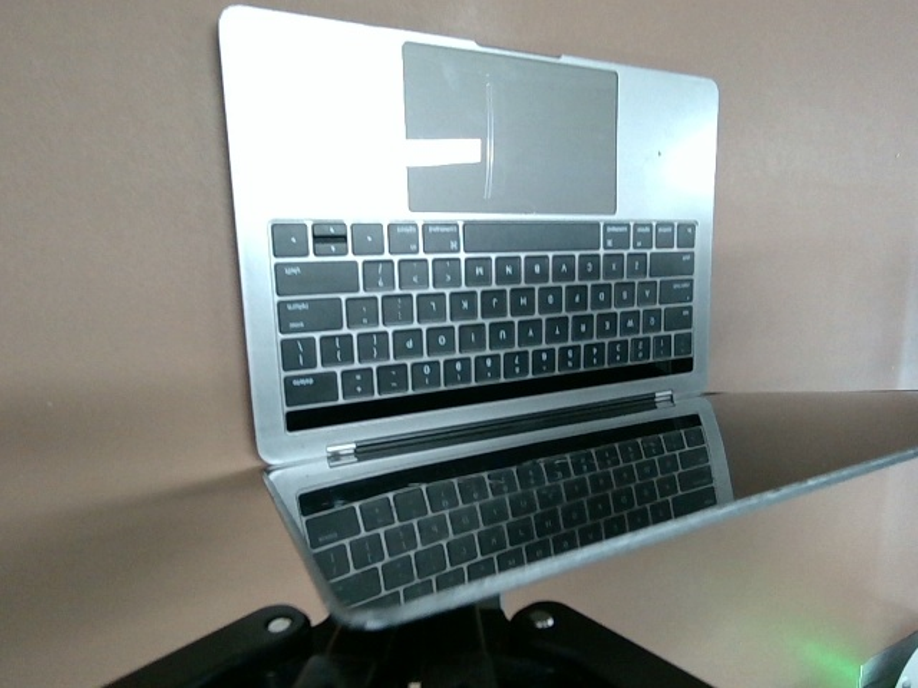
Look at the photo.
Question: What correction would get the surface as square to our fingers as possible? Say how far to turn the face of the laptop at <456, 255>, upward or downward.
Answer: Turn it 5 degrees upward.

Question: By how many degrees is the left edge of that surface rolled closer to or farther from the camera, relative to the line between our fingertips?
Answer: 25 degrees closer to the camera.

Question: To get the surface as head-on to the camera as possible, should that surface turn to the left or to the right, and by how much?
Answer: Turn it 24 degrees to the left.

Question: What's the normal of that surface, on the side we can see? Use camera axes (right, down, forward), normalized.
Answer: [0.41, 0.13, -0.90]

